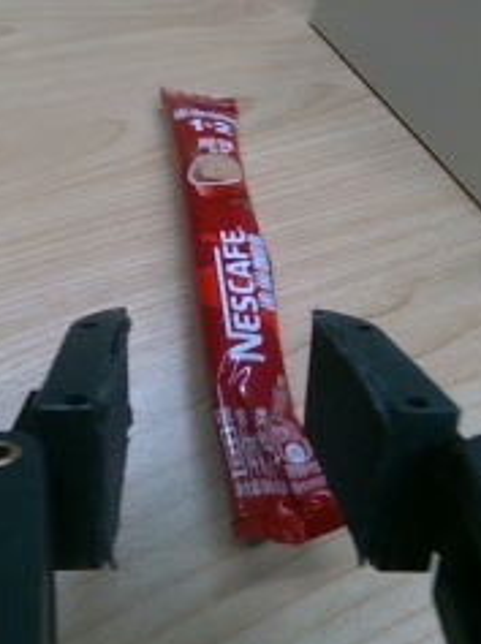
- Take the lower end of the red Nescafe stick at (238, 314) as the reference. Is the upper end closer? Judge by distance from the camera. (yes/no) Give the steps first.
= Ends: upper (195, 83); lower (281, 545)
Axis, lower to upper (right, down, forward): (-0.15, -0.82, 0.55)
Result: No
